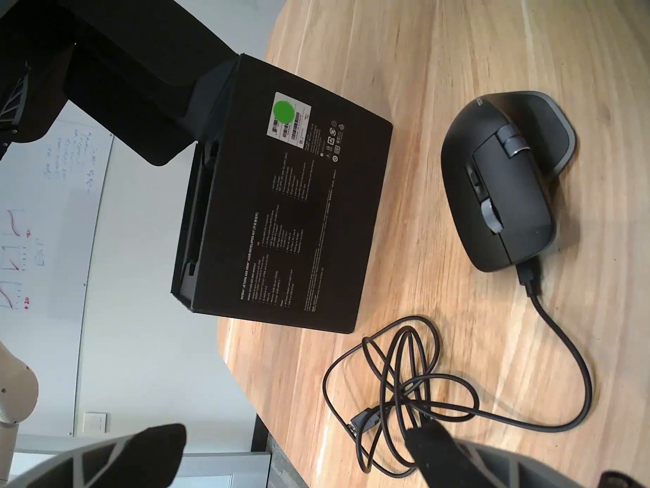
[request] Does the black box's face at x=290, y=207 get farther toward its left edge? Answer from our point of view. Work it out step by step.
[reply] Normal (right, down, forward): [0.50, -0.06, -0.87]
Result: no
